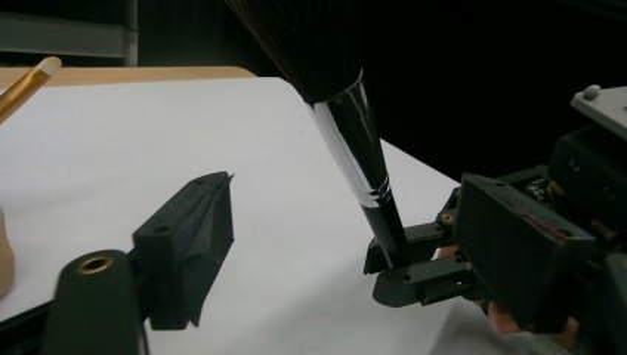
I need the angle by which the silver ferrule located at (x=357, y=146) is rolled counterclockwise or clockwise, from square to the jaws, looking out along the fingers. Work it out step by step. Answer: Ends: lower (x=379, y=205); upper (x=334, y=86)
Axis, upper to lower (right, down, forward): x=0.35, y=0.62, z=0.70
Fingers: x=0.00, y=-0.30, z=0.95
Result: 24 degrees CCW
